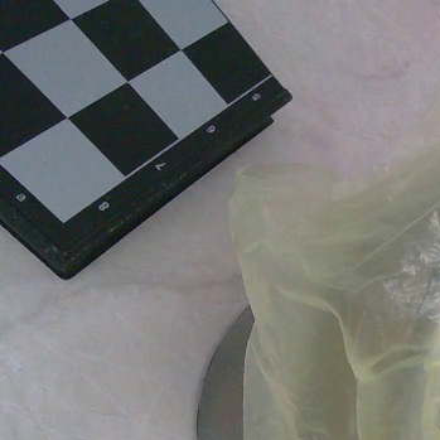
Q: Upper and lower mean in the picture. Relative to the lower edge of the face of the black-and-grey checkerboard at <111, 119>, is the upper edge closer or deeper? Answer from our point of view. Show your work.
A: Normal (right, down, forward): [0.23, -0.23, -0.95]
Result: deeper
